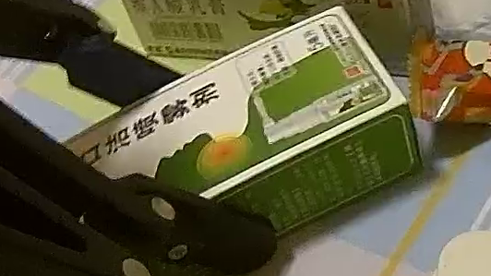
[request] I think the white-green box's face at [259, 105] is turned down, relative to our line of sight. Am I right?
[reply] Nope
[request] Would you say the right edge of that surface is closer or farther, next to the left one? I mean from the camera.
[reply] Closer
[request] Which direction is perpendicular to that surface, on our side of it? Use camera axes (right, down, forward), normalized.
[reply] (-0.32, -0.63, -0.71)
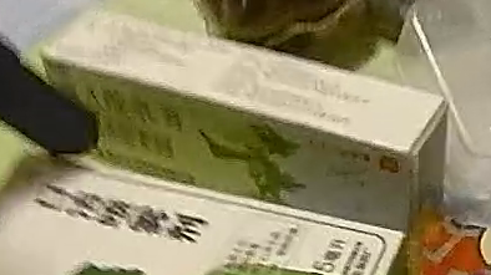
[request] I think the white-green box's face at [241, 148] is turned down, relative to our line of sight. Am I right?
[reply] Yep
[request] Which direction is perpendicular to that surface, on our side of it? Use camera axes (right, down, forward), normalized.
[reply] (-0.52, 0.56, -0.65)
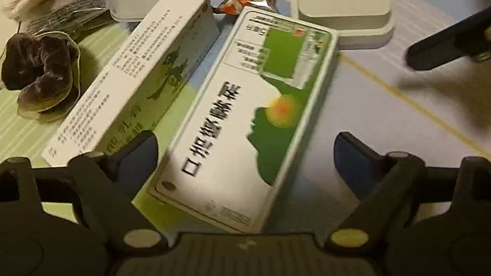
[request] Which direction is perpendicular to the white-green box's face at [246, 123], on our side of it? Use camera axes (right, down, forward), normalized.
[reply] (-0.10, -0.31, -0.95)
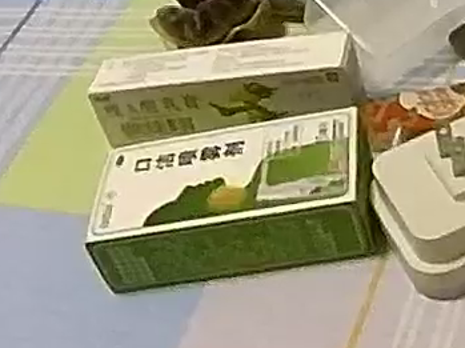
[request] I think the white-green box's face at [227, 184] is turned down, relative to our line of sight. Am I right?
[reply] Nope
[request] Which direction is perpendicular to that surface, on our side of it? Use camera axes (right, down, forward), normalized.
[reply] (-0.31, -0.70, -0.65)
